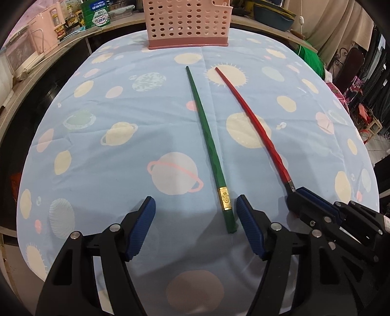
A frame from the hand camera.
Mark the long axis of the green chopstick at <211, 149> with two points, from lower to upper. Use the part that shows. <232, 233> and <186, 66>
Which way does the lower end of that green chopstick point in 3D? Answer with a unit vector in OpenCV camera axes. [0.18, 0.87, -0.45]
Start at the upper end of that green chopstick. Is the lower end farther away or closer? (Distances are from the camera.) closer
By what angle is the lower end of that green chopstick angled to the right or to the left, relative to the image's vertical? right by 15 deg
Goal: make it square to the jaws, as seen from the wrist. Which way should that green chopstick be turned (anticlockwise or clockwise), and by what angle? turn it clockwise by 14 deg
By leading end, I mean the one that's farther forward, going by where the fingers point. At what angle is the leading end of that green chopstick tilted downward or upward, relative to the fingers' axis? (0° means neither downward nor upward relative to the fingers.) up by 47 deg
